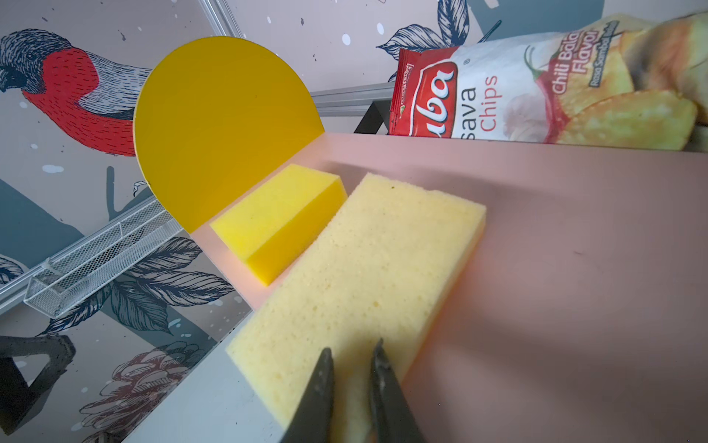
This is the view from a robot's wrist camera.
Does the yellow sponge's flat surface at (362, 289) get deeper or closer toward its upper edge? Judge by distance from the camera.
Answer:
deeper
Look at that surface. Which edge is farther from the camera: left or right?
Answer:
left
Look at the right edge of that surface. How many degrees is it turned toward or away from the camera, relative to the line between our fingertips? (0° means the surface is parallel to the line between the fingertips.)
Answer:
toward by 15 deg
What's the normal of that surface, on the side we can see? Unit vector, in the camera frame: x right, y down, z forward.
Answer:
x=-0.26, y=-0.64, z=-0.72
